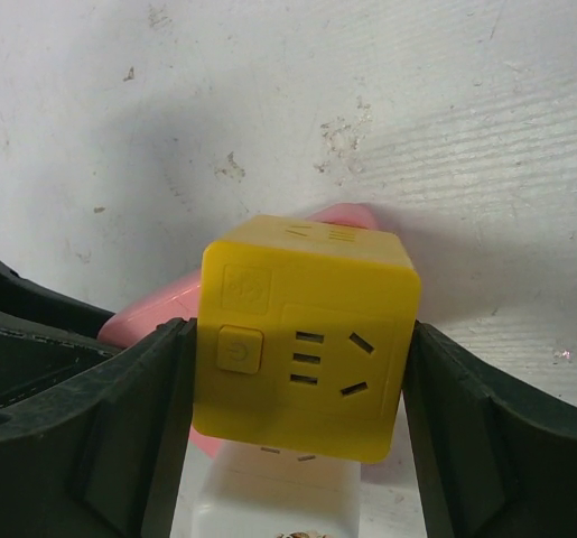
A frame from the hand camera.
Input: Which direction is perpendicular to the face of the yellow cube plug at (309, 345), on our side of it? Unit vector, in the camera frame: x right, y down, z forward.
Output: x=-0.16, y=0.19, z=-0.97
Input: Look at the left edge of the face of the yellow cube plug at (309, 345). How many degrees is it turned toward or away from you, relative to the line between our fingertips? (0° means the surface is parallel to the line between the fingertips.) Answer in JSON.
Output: {"direction": "away", "degrees": 7}
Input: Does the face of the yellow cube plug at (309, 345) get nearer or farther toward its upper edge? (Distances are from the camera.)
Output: nearer
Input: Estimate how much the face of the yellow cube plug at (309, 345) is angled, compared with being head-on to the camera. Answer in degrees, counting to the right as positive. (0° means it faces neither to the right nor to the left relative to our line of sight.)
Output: -7
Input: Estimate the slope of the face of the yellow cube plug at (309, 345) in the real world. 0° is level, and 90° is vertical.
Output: 27 deg
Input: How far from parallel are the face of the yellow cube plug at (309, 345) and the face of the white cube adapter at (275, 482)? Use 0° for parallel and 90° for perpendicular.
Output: 83 deg
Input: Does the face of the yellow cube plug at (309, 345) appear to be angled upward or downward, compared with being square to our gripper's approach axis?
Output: up
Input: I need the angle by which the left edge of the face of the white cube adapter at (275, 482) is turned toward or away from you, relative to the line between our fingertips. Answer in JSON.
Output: {"direction": "toward", "degrees": 7}
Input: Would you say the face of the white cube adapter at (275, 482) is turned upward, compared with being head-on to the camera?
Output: yes
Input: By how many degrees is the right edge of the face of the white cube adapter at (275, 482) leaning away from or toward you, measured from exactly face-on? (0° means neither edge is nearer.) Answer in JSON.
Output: {"direction": "away", "degrees": 8}
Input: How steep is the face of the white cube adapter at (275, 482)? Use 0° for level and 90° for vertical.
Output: 88 deg
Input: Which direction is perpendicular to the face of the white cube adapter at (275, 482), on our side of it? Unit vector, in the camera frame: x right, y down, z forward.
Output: x=0.11, y=-0.94, z=-0.32
